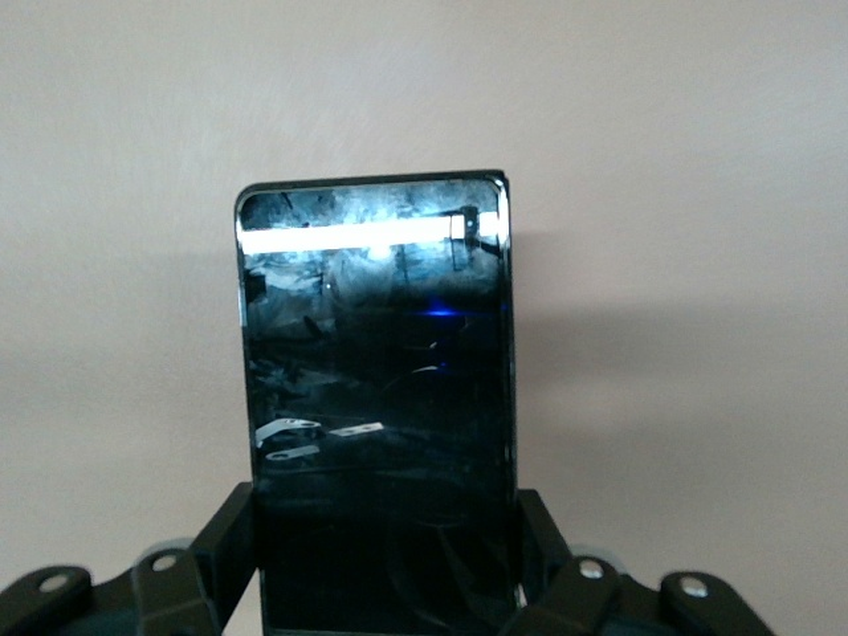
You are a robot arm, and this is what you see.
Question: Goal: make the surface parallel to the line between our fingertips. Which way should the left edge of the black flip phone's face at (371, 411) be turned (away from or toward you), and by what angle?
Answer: Turn it 5 deg toward me.

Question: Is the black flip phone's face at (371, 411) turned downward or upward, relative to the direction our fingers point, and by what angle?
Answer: 2 deg upward.

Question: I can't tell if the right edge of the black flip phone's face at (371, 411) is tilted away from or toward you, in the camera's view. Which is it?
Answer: Toward me.

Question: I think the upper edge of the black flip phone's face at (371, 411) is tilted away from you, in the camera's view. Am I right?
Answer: No.

